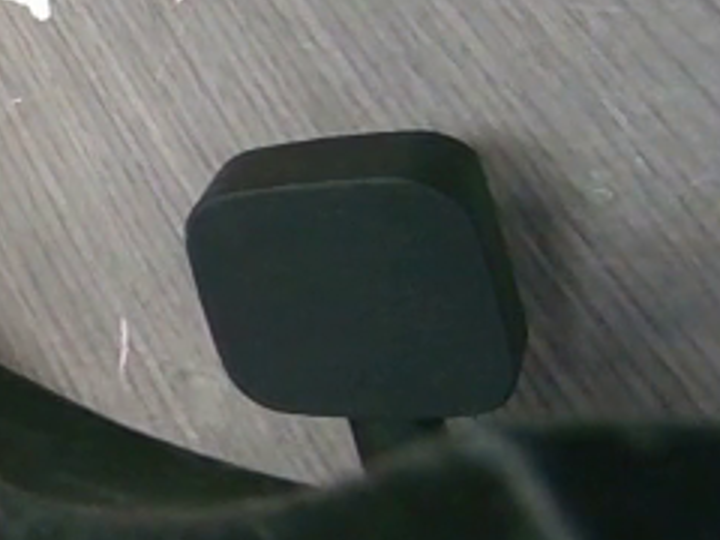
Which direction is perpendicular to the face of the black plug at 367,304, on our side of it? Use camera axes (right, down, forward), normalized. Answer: (-0.17, 0.41, -0.89)
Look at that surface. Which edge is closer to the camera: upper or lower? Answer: Upper.
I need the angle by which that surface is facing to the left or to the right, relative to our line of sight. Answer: 11° left.
